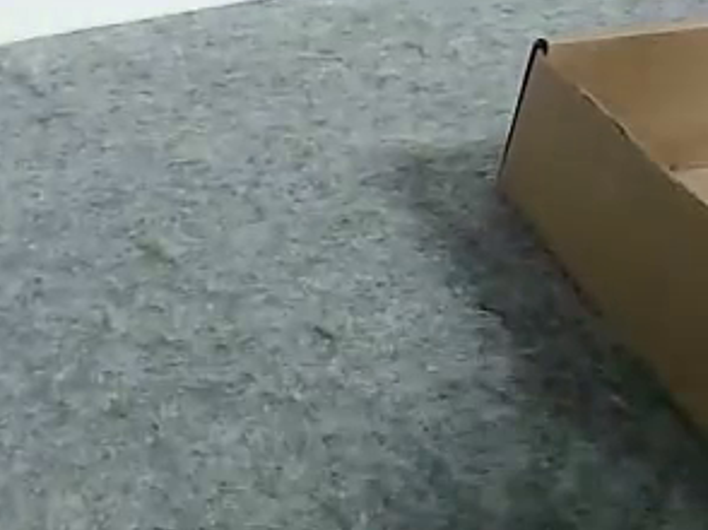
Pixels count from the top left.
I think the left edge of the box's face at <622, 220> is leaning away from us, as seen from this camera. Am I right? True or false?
True
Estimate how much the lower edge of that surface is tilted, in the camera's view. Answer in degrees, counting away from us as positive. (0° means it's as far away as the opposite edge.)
7
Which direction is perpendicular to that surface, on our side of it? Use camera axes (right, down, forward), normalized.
x=-0.94, y=0.08, z=-0.32
